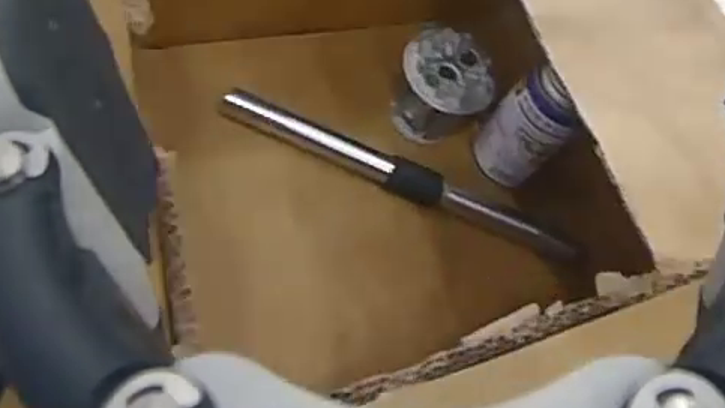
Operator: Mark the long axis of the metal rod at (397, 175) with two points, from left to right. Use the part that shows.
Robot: (223, 97) and (581, 255)
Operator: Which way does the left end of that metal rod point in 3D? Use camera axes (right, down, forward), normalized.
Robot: x=-0.91, y=-0.39, z=-0.13
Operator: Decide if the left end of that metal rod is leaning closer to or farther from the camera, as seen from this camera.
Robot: Closer
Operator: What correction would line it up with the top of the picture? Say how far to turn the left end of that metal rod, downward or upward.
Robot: Turn it down by 24 deg
